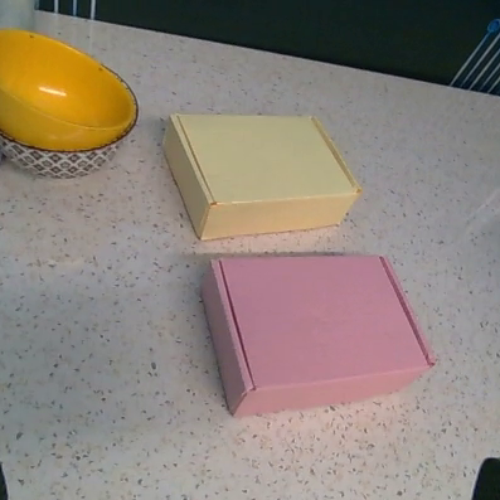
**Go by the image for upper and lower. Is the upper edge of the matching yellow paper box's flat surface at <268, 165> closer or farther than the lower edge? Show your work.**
Normal (right, down, forward): [0.33, -0.58, -0.74]
Result: farther

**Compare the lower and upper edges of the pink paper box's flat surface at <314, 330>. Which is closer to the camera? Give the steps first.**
Normal (right, down, forward): [0.31, -0.59, -0.74]
Result: lower

